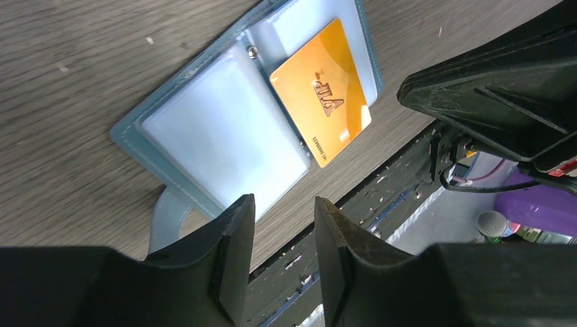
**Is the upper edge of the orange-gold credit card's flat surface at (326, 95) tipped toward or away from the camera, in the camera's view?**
Toward the camera.

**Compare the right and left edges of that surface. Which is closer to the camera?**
The left edge.

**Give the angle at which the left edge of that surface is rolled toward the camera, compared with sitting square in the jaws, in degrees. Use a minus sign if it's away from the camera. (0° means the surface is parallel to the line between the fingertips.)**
34

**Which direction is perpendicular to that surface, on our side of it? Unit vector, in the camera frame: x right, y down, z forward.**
(0.56, 0.43, -0.70)

